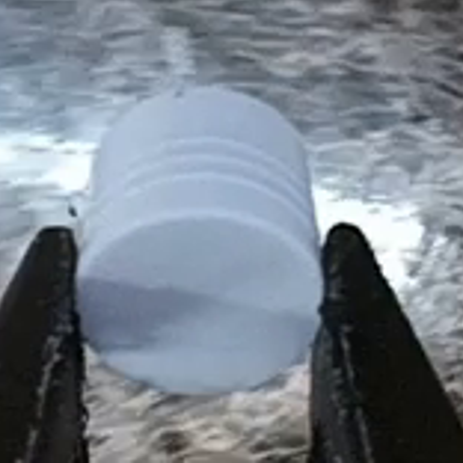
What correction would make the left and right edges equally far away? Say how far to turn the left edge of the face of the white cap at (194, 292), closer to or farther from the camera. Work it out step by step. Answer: Normal (right, down, forward): [0.00, 0.54, -0.84]
Result: turn it closer to the camera by 2°
